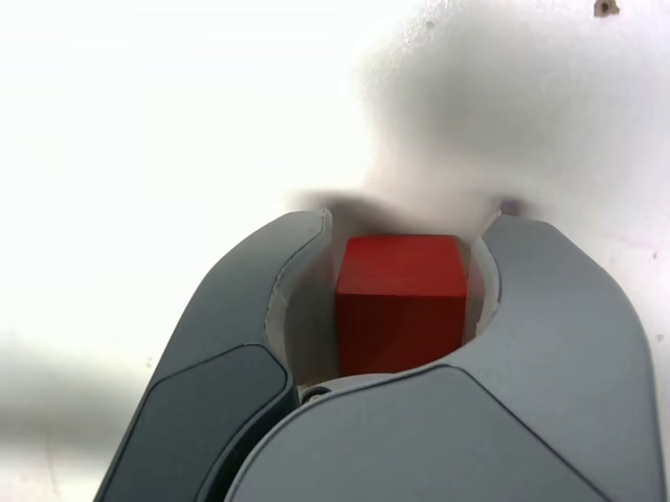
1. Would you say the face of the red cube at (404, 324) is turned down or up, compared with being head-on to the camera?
Down.
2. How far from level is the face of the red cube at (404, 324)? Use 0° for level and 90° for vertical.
9 degrees.
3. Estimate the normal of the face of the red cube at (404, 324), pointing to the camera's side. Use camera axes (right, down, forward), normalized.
x=-0.12, y=0.33, z=-0.94
